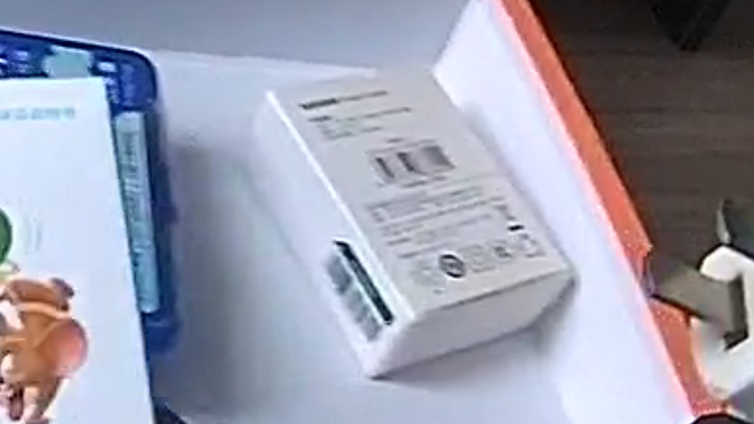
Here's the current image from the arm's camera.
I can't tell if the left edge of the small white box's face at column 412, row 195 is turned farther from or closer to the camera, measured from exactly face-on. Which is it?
Closer to the camera.

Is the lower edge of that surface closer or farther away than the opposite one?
Closer.

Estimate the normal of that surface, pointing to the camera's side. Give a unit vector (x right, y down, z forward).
x=0.41, y=-0.63, z=-0.66

